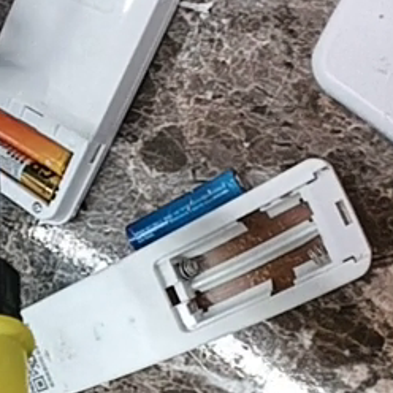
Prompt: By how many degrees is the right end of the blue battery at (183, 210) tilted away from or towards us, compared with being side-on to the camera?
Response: towards by 17 degrees

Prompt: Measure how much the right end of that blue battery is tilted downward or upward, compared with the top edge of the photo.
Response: up by 30 degrees

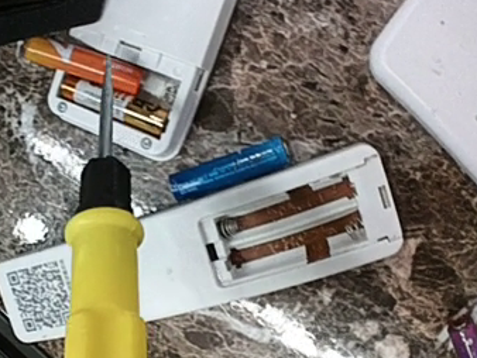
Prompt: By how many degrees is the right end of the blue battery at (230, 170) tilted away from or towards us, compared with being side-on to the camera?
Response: towards by 12 degrees

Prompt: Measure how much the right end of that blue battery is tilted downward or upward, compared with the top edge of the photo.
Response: up by 18 degrees

